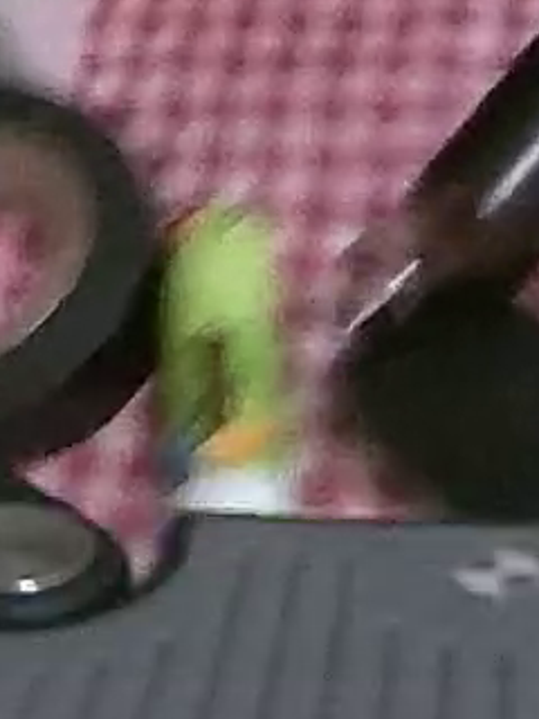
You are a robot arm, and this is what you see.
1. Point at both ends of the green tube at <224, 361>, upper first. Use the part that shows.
<216, 203> and <233, 519>
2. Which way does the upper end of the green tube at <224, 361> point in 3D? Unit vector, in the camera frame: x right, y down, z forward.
x=-0.05, y=-0.87, z=0.49
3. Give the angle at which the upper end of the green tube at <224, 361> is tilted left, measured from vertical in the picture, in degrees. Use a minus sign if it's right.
3
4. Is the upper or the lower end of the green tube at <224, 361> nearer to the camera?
Lower
